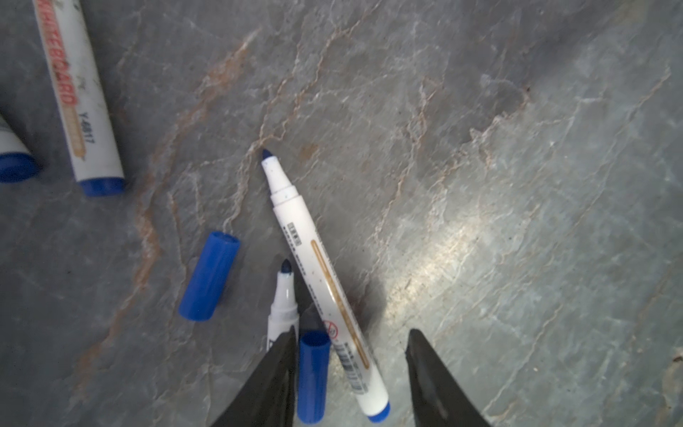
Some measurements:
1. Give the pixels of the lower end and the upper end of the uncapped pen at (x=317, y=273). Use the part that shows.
(x=383, y=420) and (x=263, y=150)
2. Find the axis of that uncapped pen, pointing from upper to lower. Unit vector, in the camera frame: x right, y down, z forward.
(0.42, 0.91, 0.07)
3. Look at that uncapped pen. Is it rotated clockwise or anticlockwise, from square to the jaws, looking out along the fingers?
Anticlockwise
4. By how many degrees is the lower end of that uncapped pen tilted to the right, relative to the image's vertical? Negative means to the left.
24
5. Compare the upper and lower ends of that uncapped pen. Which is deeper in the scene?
Lower
